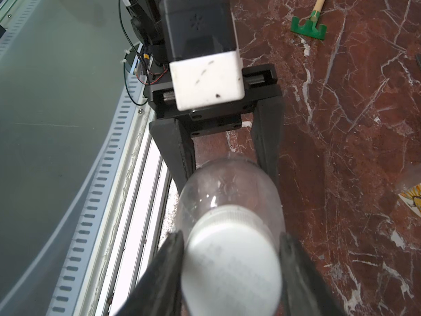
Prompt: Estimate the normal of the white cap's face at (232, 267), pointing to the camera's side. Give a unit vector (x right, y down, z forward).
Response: x=-0.08, y=0.21, z=-0.98

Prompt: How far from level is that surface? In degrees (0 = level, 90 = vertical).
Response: 31 degrees

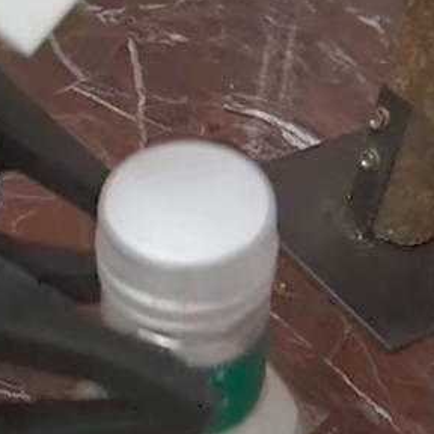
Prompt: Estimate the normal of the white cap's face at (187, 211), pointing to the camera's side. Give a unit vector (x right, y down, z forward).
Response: x=0.07, y=-0.70, z=-0.71

